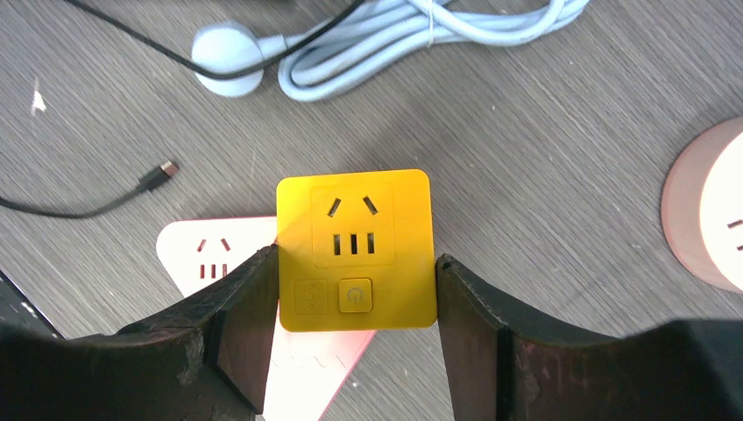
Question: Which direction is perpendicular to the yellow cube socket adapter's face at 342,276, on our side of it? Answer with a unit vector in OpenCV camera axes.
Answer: x=-0.04, y=-0.14, z=-0.99

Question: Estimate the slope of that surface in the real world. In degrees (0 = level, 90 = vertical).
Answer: 12°

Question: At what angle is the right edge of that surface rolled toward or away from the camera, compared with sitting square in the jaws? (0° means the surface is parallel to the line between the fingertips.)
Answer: 3° toward the camera

